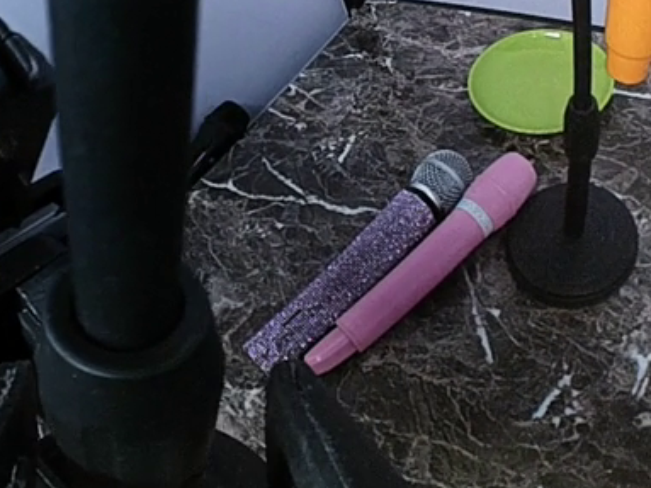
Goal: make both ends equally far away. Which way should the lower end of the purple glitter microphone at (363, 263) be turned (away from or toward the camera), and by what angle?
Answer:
turn it away from the camera by 15°
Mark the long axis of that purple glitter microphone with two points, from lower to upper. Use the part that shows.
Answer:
(257, 363) and (461, 155)
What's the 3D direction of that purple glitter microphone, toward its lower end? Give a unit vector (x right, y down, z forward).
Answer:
x=-0.70, y=0.68, z=-0.22
